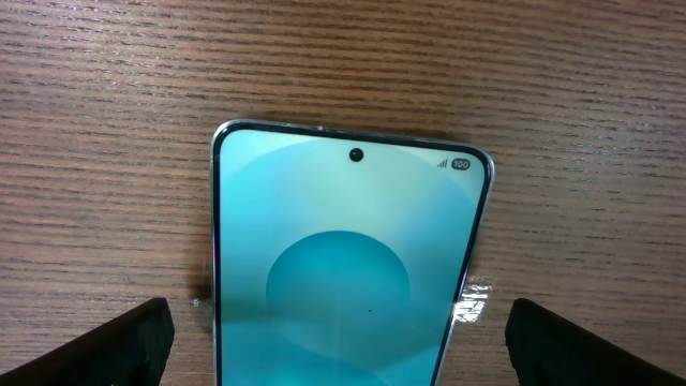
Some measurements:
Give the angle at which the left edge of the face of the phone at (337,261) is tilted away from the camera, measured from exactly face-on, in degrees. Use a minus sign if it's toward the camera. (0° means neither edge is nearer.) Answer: -1
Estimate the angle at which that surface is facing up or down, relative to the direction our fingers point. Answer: 7 degrees up
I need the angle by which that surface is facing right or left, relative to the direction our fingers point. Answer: 2 degrees right
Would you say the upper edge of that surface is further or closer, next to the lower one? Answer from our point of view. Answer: Closer
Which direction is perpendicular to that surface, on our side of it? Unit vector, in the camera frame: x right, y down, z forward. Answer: (0.03, 0.33, -0.94)
